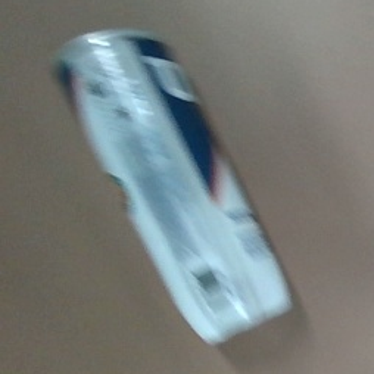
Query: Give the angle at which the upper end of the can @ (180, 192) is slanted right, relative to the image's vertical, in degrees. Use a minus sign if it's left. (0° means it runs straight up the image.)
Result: -29
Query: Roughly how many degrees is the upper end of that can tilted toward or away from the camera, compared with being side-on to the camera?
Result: 13 degrees away
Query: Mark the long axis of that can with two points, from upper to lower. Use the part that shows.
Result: (93, 32) and (253, 327)
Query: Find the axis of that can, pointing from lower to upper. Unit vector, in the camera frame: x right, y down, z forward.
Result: x=-0.42, y=-0.88, z=0.21
